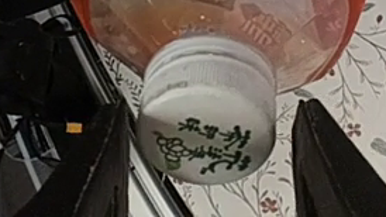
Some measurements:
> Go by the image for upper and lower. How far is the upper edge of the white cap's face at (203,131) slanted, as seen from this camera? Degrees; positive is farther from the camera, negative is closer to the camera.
-39
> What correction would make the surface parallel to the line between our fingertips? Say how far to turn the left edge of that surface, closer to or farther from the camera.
Turn it closer to the camera by 4°
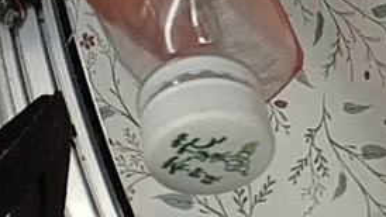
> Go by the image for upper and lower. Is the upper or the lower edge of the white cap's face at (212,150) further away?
The lower edge
